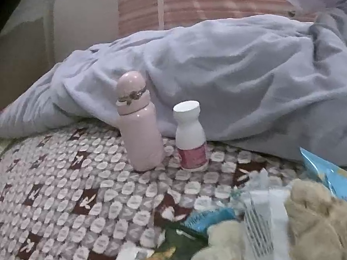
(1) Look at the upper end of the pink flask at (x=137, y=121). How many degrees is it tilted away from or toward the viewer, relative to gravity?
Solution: Away by 3 deg.
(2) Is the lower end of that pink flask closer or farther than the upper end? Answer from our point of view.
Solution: Farther.
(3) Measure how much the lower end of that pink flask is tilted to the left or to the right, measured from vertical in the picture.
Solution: Right by 12 deg.
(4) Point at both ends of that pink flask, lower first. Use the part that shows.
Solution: (x=150, y=169) and (x=129, y=71)
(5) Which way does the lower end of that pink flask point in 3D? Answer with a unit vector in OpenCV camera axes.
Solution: x=0.21, y=0.91, z=0.35
